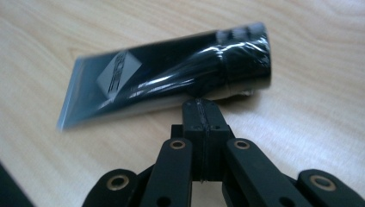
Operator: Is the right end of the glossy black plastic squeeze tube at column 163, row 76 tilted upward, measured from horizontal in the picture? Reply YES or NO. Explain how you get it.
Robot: Ends: right column 270, row 55; left column 48, row 98
Result: YES
